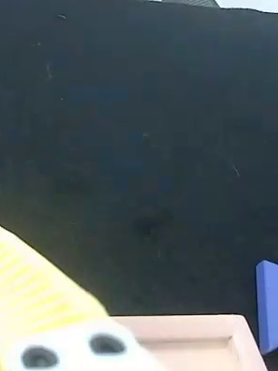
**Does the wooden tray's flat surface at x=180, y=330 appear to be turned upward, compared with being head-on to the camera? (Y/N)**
Y

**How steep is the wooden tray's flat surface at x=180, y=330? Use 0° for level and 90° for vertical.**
10°

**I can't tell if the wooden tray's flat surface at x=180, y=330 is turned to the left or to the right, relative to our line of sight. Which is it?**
to the right

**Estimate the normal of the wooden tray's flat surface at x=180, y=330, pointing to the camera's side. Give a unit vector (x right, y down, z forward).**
x=0.39, y=-0.41, z=-0.83

